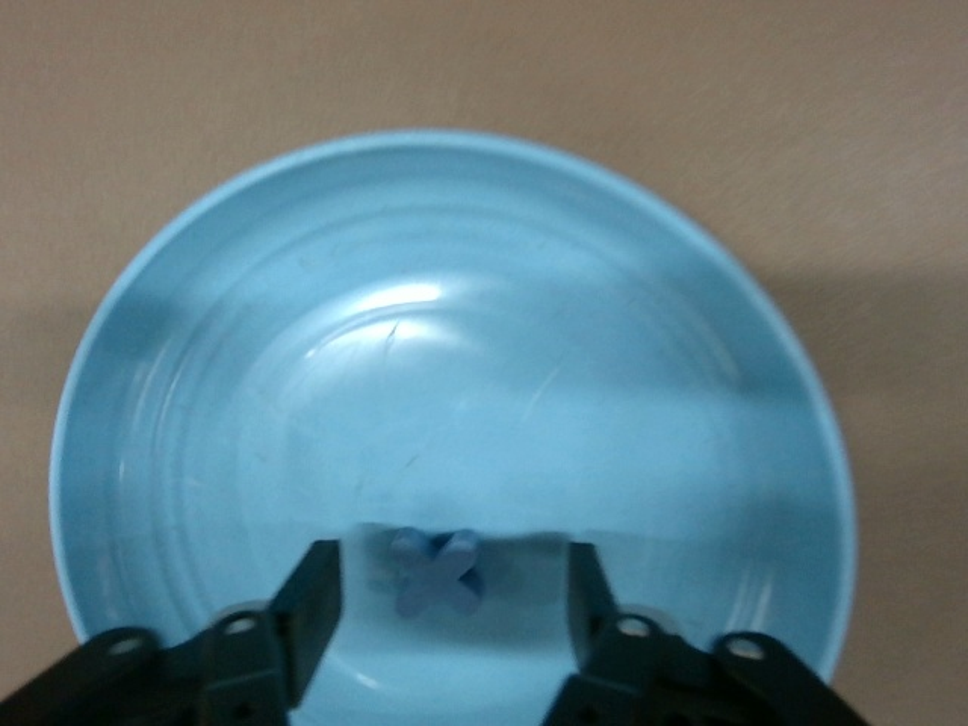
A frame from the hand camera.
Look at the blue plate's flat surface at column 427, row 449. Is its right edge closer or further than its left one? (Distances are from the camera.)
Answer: Closer.
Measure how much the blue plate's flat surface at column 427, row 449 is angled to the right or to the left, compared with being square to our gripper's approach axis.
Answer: 6 deg left.
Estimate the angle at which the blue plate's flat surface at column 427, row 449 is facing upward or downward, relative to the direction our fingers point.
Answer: 4 deg down.
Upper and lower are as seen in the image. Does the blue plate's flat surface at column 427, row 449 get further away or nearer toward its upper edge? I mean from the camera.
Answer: Nearer.
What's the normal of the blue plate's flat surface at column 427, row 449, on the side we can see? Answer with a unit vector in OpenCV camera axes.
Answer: [-0.12, 0.15, -0.98]
